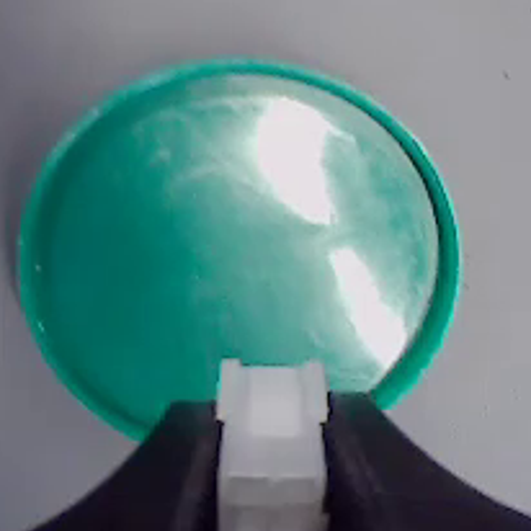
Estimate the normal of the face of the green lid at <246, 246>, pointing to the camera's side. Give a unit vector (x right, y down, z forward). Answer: [0.06, 0.26, -0.96]
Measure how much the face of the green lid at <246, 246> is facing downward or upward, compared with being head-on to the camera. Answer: 14° downward.
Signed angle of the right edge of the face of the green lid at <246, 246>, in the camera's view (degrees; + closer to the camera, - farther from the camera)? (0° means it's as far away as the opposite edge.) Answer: -2
